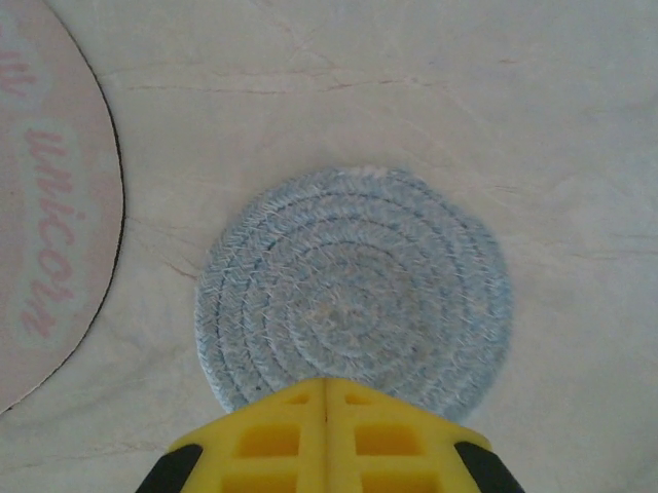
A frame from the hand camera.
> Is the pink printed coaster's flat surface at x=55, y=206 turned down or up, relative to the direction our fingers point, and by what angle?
25° up
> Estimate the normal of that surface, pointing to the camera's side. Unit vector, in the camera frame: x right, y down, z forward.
(0.06, 0.02, -1.00)
